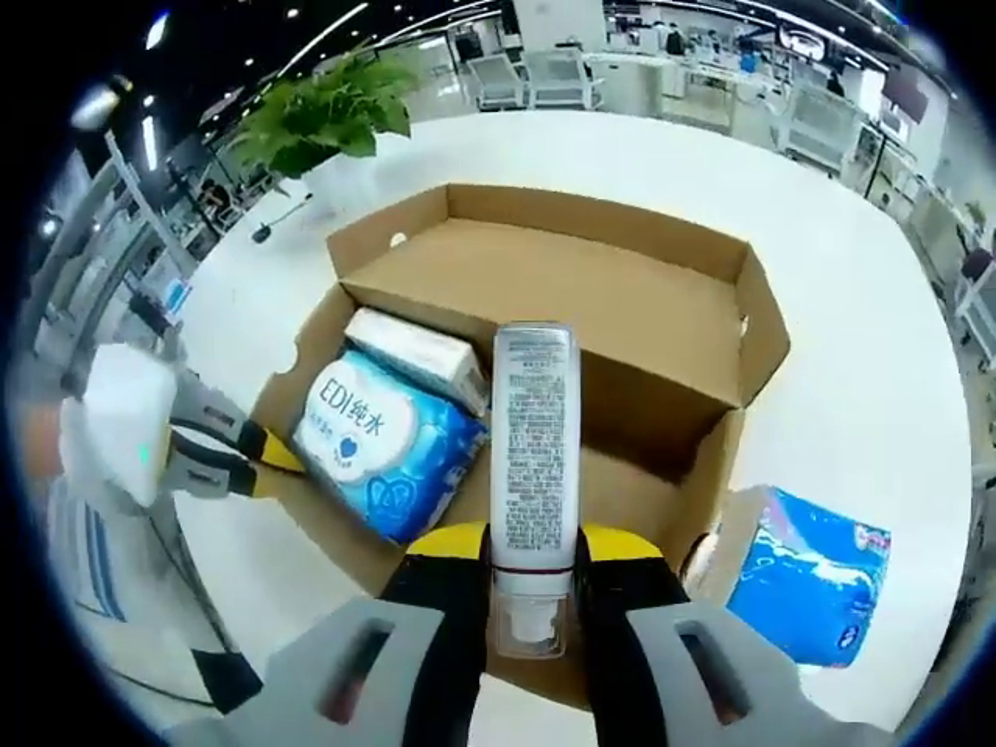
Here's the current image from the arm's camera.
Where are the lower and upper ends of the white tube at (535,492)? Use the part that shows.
(529,657) and (538,322)
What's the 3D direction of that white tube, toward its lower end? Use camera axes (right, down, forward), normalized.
[-0.03, 0.99, -0.14]
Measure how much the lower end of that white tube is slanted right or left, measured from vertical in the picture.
Left by 2°
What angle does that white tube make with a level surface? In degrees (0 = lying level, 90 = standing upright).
22°
